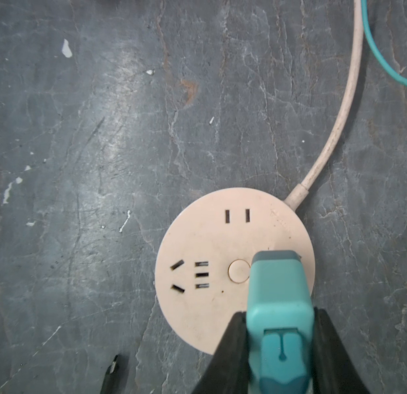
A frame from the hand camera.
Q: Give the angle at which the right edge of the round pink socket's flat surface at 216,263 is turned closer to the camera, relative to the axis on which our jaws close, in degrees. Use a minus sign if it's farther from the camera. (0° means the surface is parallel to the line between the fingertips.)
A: -8
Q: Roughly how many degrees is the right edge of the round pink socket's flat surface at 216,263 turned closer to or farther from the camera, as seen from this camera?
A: closer to the camera by 7°
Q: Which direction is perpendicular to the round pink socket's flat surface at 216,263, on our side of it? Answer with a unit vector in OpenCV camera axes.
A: [-0.17, 0.00, -0.99]
